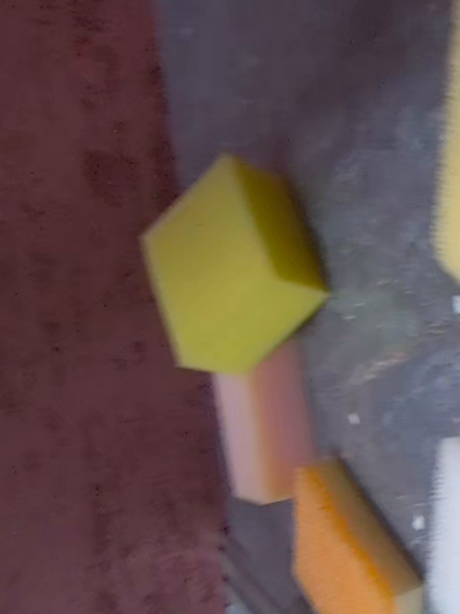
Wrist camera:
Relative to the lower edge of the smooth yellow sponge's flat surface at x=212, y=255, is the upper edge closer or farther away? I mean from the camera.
Farther away
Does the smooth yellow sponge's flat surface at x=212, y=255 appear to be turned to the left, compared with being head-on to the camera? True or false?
True
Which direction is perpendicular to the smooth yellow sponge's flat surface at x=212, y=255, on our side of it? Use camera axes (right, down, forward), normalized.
[-0.84, -0.18, -0.51]
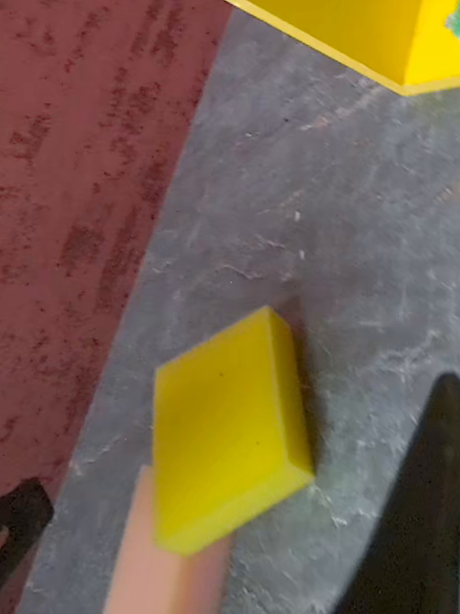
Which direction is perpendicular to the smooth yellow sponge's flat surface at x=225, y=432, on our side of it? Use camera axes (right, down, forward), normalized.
[-0.61, -0.39, -0.69]
